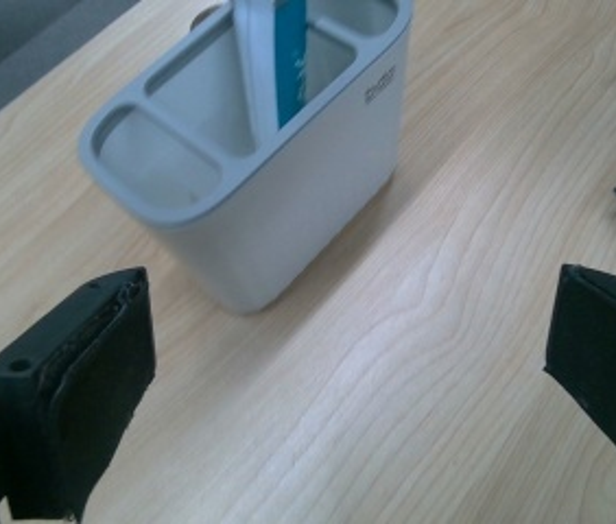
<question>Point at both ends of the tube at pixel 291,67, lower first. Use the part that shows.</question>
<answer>289,128 and 293,0</answer>
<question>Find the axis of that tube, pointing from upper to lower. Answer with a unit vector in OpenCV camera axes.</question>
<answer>[-0.05, 0.71, 0.71]</answer>
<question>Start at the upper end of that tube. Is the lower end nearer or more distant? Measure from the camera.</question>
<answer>more distant</answer>
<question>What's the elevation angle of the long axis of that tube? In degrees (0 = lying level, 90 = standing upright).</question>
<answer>68 degrees</answer>
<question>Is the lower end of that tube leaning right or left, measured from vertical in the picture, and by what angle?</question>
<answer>2 degrees left</answer>
